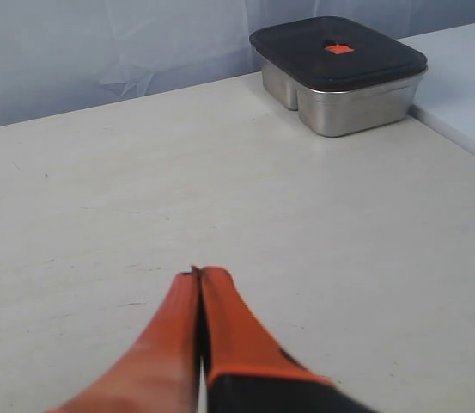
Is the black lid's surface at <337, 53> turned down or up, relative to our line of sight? Up.
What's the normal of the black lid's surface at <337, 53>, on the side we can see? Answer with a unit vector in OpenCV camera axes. [-0.08, -0.76, -0.64]
